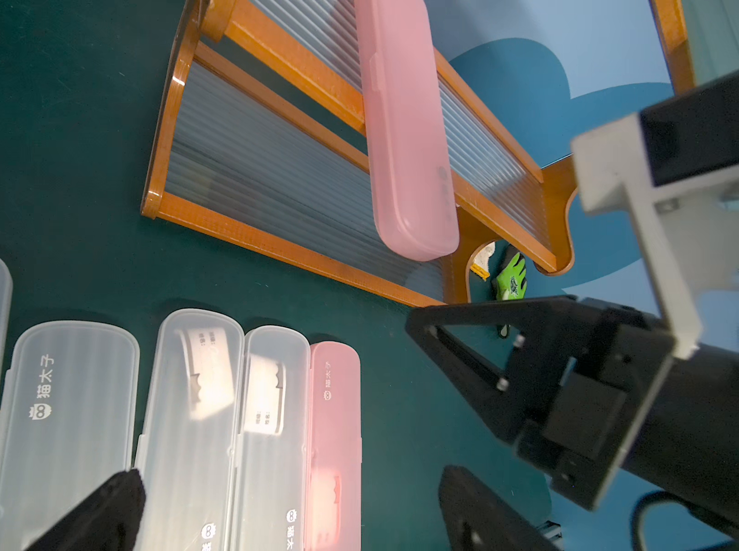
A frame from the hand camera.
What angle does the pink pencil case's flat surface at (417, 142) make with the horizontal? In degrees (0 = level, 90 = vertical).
6°
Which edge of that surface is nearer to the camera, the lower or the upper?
lower
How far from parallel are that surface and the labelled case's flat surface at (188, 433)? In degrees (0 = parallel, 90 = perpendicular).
5°
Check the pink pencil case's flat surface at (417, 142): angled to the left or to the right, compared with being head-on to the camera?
right
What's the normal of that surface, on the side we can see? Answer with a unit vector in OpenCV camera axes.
(0.67, -0.25, -0.70)
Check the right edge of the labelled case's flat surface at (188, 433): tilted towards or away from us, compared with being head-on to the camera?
away
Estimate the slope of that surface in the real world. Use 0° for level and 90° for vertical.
1°
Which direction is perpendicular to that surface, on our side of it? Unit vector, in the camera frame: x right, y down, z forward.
(0.73, -0.22, -0.65)
